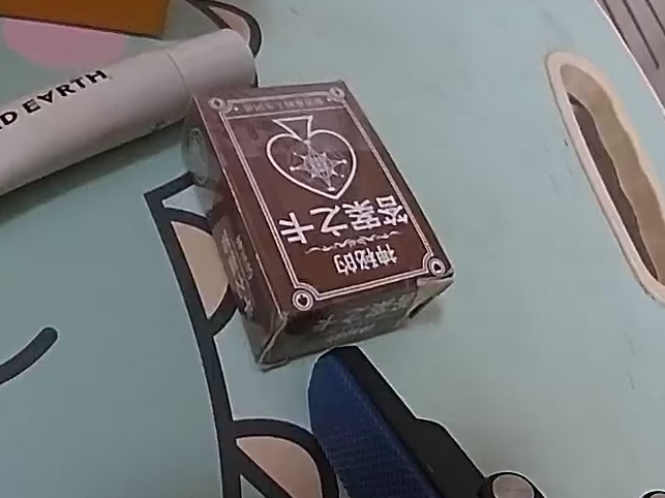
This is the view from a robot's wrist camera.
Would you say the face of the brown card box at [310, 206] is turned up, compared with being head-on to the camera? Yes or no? yes
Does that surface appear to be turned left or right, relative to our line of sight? right
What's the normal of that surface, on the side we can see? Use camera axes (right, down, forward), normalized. (0.33, -0.55, -0.77)
